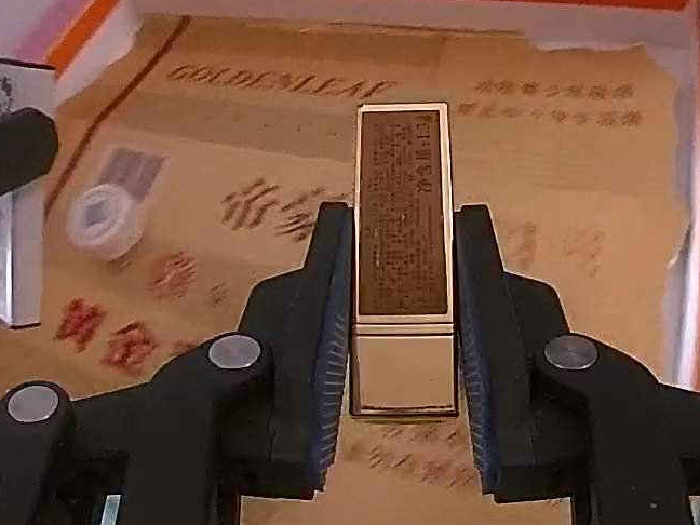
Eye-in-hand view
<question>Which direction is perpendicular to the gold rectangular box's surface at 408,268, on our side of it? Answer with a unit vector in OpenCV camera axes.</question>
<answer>[-0.16, -0.26, -0.95]</answer>
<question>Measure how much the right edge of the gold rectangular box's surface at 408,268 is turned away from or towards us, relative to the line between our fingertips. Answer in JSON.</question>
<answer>{"direction": "towards", "degrees": 5}</answer>
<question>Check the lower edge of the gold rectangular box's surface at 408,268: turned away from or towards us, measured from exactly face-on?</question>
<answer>towards</answer>
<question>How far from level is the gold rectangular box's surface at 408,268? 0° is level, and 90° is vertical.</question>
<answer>16 deg</answer>
